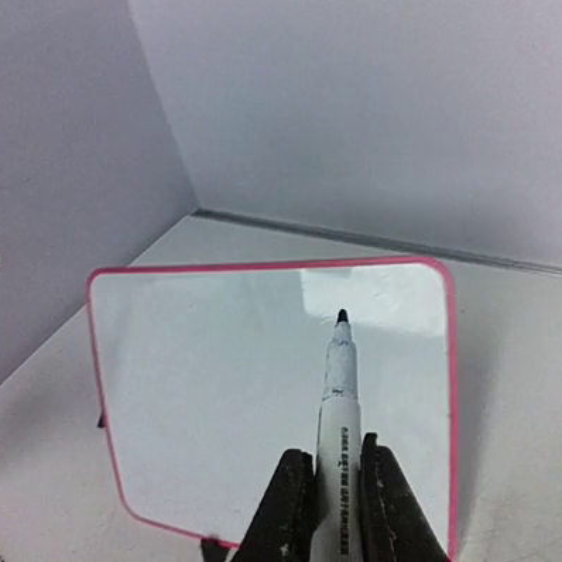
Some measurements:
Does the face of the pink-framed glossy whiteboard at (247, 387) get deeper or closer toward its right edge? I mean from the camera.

Closer.

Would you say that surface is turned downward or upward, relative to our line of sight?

Down.

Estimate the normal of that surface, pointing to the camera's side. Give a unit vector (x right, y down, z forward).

(-0.38, 0.15, -0.91)

